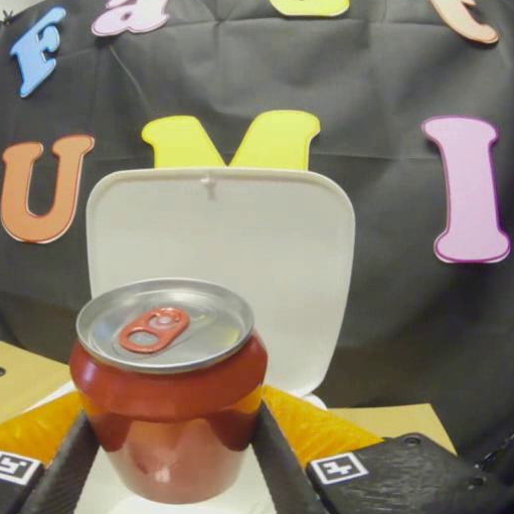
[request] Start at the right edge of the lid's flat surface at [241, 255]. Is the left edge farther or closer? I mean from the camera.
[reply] Farther.
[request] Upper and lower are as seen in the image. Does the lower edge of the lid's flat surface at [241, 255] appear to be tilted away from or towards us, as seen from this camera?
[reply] Away from us.
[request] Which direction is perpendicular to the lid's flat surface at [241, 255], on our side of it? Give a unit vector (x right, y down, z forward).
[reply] (-0.10, 0.19, -0.98)
